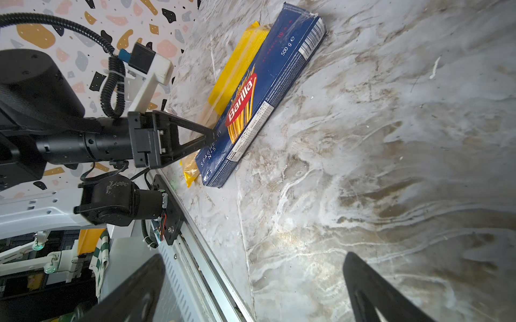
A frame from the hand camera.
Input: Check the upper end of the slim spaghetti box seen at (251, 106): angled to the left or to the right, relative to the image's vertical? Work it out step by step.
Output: Ends: upper (311, 9); lower (202, 183)
Result: Right
